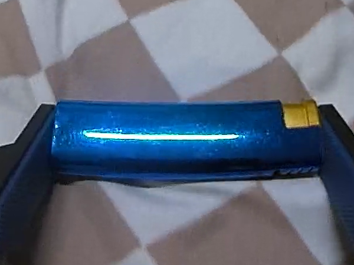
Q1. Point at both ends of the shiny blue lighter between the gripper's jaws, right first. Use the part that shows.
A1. (321, 134) and (50, 141)

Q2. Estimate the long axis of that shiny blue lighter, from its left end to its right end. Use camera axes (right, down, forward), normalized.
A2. (1.00, -0.02, 0.00)

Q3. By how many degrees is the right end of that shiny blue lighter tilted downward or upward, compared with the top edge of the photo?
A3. 1° up

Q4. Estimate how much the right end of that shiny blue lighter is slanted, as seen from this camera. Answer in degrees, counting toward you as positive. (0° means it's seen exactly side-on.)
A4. -2

